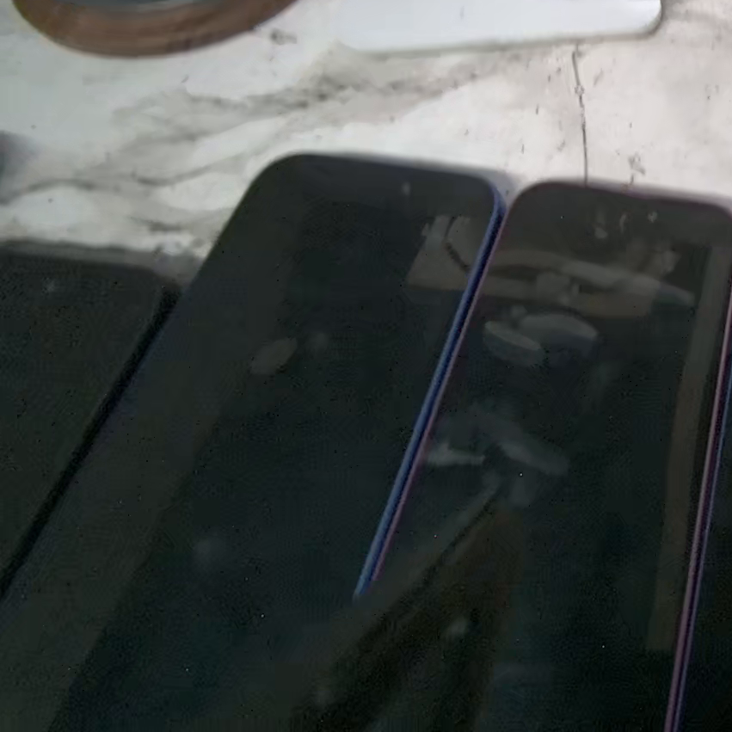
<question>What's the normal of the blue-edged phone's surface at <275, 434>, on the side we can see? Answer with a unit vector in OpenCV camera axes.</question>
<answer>(-0.46, -0.28, -0.84)</answer>
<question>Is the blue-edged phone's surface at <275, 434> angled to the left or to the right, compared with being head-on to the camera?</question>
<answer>left</answer>
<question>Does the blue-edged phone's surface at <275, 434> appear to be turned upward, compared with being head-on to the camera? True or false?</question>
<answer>true</answer>
